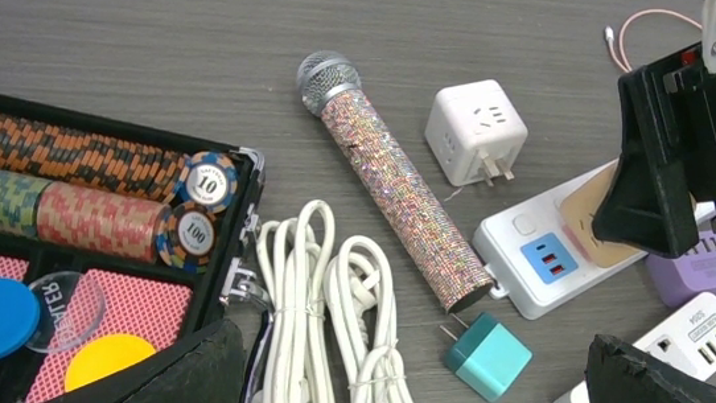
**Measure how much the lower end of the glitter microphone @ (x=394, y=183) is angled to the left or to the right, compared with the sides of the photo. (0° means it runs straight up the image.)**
34° right

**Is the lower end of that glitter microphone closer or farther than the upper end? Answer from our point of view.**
closer

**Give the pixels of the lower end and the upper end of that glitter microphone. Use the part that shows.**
(x=474, y=301) and (x=307, y=56)

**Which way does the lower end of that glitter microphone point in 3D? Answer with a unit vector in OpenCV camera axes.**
x=0.49, y=0.76, z=-0.44

